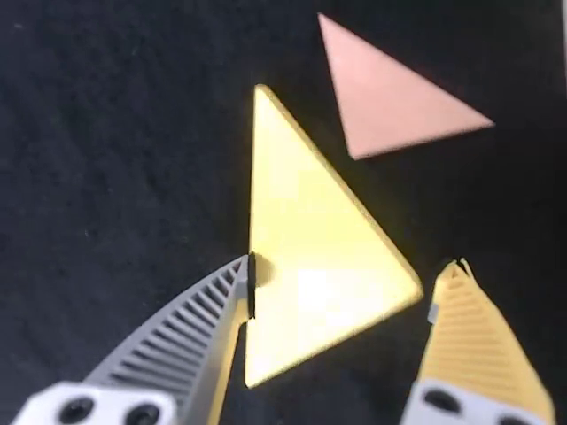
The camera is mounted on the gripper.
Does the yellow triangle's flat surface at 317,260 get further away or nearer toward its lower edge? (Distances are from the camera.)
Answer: Further away
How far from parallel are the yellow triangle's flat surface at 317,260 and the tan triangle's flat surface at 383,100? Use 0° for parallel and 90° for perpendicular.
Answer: 7 degrees
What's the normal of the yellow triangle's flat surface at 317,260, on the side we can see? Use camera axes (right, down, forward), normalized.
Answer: x=-0.16, y=0.33, z=-0.93
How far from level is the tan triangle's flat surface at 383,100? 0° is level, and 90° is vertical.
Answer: 1 degree
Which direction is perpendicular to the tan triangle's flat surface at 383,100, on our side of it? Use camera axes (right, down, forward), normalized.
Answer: x=-0.03, y=0.33, z=-0.94
